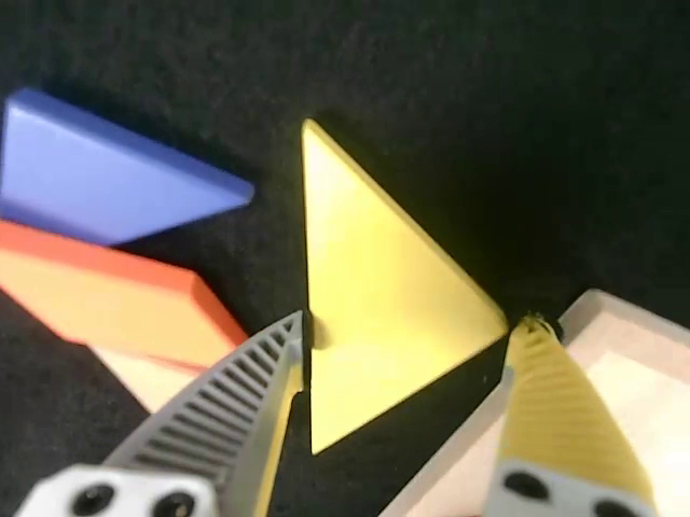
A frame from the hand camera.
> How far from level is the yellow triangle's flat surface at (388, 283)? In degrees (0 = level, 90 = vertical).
3 degrees
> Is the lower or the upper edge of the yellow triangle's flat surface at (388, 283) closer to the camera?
the upper edge
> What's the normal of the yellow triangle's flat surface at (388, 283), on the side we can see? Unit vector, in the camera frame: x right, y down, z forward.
(-0.05, 0.50, -0.86)
